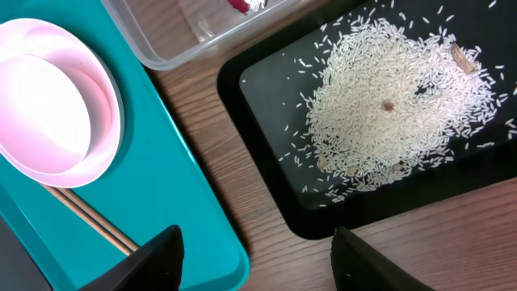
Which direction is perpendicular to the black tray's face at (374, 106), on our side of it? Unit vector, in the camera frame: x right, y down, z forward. [-0.16, 0.28, -0.95]
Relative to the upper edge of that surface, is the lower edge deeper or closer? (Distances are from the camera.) deeper
